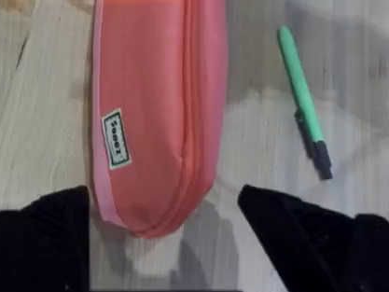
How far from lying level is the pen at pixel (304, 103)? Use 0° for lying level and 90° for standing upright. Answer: 0 degrees.
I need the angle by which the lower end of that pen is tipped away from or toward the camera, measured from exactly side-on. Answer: Toward the camera by 16 degrees.
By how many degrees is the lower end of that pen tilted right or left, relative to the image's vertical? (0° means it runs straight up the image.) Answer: Right by 15 degrees.
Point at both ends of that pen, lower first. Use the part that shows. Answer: (325, 179) and (282, 26)
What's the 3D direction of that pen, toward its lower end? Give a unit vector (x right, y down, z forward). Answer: (0.19, 0.96, -0.22)
